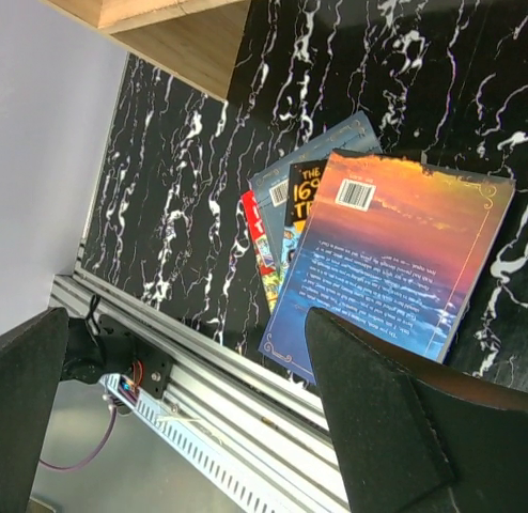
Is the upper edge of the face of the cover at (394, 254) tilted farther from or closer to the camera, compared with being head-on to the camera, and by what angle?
8 deg farther from the camera

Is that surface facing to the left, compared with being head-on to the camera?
Yep

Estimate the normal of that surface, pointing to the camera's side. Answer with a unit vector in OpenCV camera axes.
(-0.51, -0.12, -0.85)

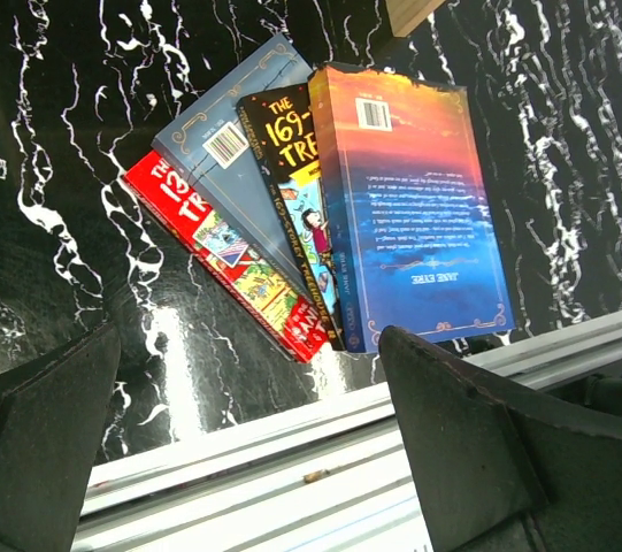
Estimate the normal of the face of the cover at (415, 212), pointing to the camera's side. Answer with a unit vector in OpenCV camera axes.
(0.51, -0.16, -0.84)

